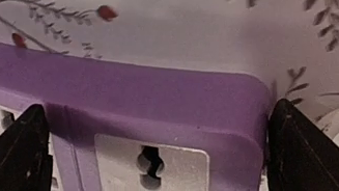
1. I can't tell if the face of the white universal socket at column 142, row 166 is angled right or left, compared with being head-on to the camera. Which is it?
Left.
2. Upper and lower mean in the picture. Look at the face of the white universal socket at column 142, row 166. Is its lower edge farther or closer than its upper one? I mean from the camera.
Farther.
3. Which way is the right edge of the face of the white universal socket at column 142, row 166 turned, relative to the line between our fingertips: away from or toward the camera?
Toward.
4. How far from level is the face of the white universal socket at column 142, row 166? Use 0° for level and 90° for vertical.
2°.
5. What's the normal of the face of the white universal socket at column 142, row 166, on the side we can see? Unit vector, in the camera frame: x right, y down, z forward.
x=-0.25, y=0.50, z=-0.83
